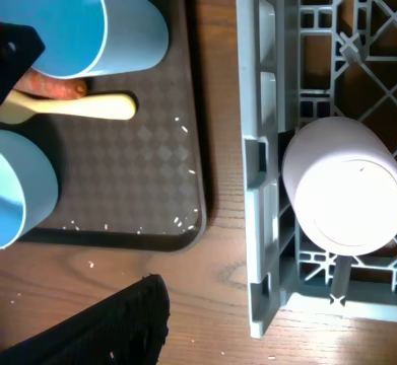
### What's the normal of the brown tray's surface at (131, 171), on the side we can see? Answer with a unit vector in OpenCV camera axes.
x=-0.47, y=0.27, z=-0.84

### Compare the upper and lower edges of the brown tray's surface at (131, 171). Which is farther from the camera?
The lower edge

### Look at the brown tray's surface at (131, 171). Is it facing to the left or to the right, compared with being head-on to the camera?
To the left

